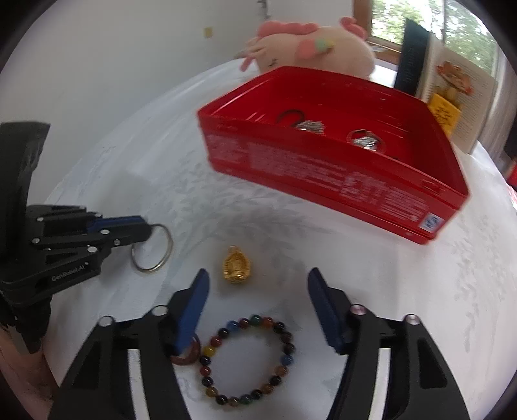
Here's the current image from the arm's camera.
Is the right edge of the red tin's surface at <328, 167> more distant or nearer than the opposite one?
Nearer
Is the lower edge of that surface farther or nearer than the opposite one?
Farther
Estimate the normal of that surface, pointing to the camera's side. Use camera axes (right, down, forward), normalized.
[-0.47, 0.71, -0.53]
